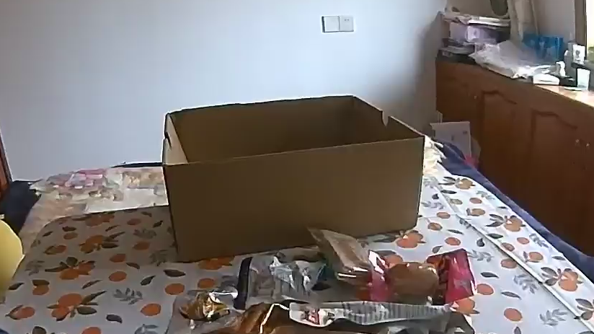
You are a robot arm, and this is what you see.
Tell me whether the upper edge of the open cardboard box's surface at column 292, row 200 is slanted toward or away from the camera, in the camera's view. Toward the camera.
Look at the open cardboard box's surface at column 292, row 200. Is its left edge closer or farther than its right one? Closer.
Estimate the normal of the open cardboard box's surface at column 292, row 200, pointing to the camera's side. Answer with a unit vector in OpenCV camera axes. x=0.27, y=0.40, z=-0.88
